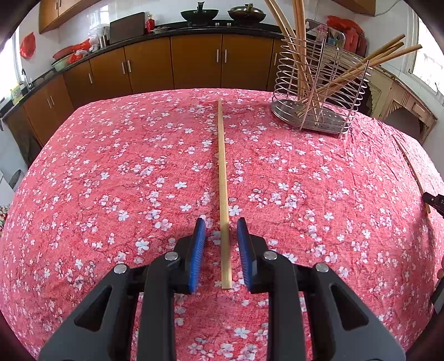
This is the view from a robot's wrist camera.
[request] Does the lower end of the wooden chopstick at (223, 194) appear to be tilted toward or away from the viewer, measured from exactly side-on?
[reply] Toward the viewer
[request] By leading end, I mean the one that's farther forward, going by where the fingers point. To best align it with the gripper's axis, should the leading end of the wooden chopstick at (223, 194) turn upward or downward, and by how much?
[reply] Turn it downward by 36°
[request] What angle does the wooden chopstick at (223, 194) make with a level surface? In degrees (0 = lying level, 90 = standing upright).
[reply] 0°
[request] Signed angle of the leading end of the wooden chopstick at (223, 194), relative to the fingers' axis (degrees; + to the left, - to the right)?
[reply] 2
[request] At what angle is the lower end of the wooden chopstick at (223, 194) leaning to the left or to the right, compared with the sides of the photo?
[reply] To the right by 2°
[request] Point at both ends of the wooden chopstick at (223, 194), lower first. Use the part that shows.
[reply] (227, 289) and (219, 98)
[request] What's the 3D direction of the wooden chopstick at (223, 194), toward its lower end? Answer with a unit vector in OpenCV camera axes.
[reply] [0.03, 0.78, -0.62]
